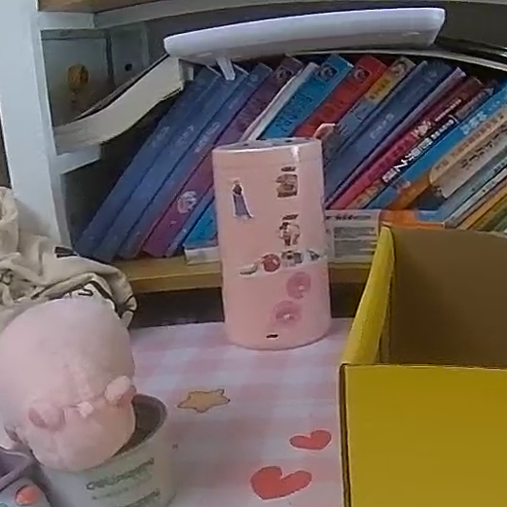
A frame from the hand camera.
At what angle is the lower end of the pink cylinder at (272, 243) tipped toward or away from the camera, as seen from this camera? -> 13 degrees away.
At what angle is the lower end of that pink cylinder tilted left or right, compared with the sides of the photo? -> 5 degrees right.
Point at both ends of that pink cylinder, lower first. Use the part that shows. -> (283, 348) and (262, 139)
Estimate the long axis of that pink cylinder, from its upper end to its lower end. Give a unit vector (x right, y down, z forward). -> (0.12, 0.97, 0.23)
